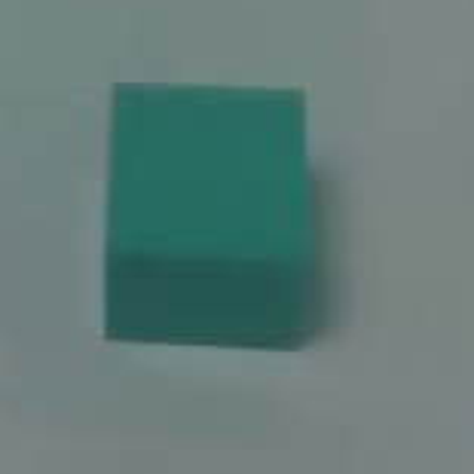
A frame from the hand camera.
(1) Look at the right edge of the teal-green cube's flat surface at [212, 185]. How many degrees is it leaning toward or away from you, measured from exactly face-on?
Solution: 6 degrees away from me
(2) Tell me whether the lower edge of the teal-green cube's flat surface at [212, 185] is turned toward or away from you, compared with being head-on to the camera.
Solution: toward me
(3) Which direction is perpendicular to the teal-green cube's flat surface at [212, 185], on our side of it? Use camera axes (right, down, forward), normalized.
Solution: (0.09, -0.52, -0.85)
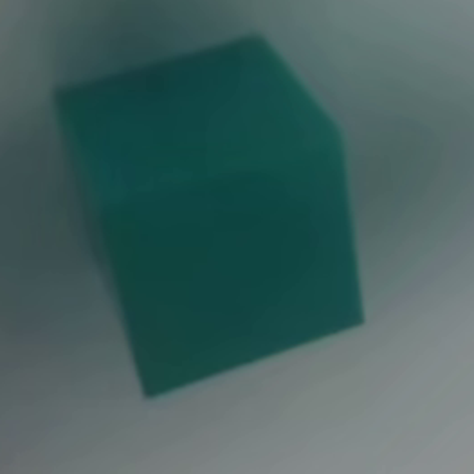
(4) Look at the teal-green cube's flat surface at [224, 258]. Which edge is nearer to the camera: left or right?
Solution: the left edge
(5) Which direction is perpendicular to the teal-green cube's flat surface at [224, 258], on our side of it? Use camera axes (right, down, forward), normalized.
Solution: (0.36, 0.51, -0.79)
